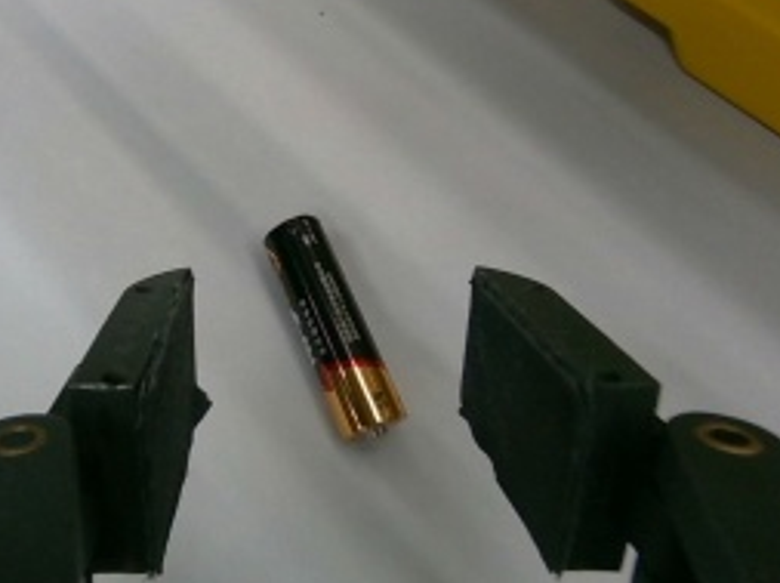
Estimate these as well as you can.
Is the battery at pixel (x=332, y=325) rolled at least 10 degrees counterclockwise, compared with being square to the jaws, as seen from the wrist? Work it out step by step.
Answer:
Ends: upper (x=289, y=219); lower (x=376, y=434)
Axis, lower to upper (right, down, forward): [-0.39, -0.89, 0.24]
Fingers: [-0.16, -0.32, 0.93]
Result: Yes.
